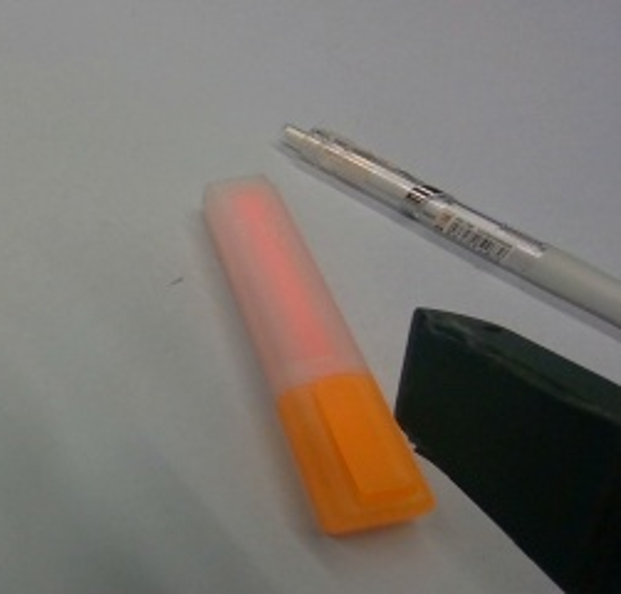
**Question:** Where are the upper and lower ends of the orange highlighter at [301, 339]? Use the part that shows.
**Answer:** [226, 177] and [387, 525]

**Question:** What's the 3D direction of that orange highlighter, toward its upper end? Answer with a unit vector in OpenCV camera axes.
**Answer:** (-0.37, -0.79, 0.48)

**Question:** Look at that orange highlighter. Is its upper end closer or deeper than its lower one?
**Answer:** deeper

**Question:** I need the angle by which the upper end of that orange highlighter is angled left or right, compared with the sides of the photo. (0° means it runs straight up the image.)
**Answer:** 25 degrees left

